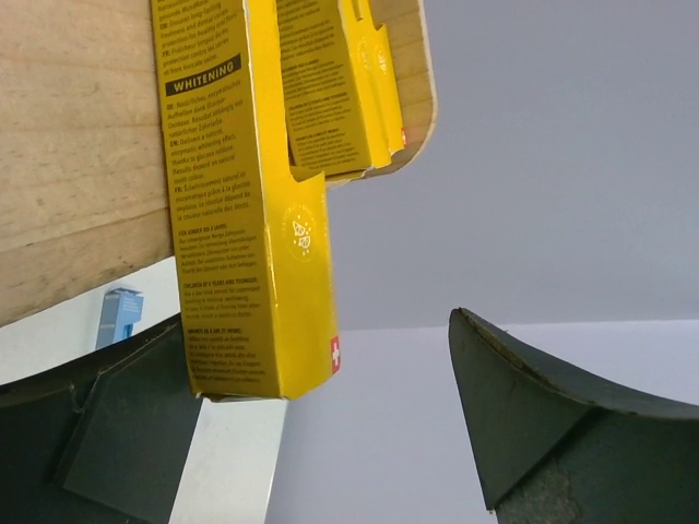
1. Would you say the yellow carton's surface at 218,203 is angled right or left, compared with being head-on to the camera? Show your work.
Normal (right, down, forward): x=-0.43, y=0.07, z=-0.90
Result: left
